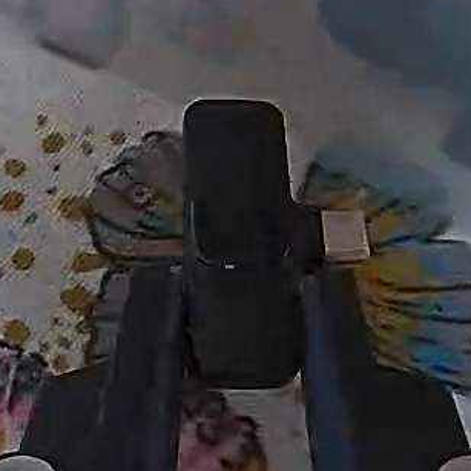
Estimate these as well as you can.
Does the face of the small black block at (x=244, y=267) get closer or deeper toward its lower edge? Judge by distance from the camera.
closer
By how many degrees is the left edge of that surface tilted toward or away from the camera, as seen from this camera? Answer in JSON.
{"direction": "toward", "degrees": 2}
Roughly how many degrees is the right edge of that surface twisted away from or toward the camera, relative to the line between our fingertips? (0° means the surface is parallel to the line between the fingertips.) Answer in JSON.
{"direction": "away", "degrees": 1}
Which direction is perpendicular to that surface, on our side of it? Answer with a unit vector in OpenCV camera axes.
x=0.02, y=-0.57, z=-0.82
